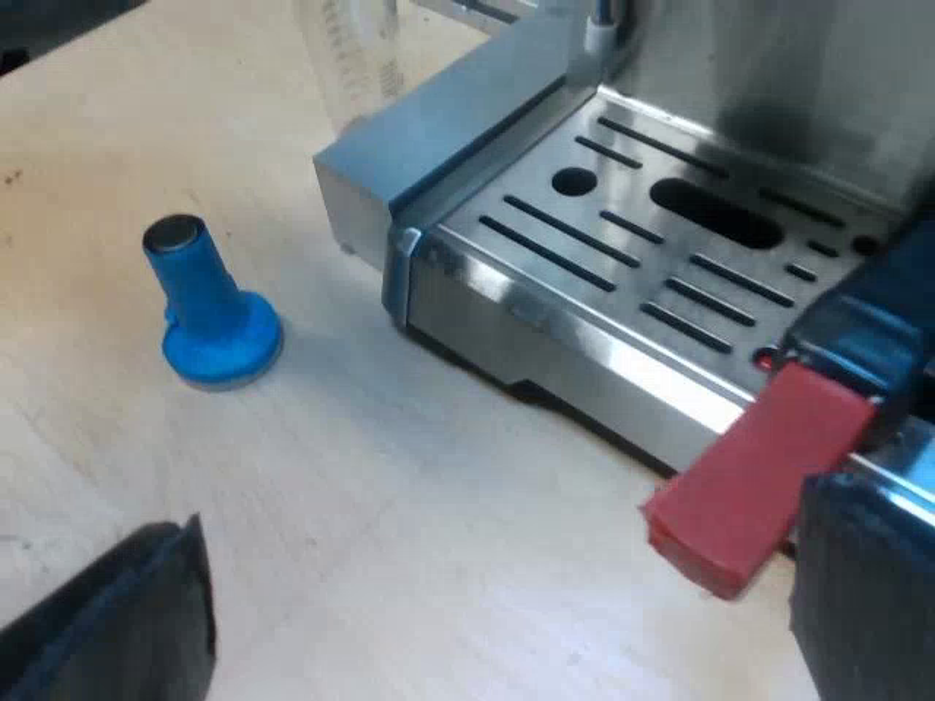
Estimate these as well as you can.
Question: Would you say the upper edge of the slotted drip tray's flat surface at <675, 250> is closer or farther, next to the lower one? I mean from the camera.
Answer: Farther

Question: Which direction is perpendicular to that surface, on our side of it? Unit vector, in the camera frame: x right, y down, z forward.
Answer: x=-0.09, y=-0.63, z=-0.77

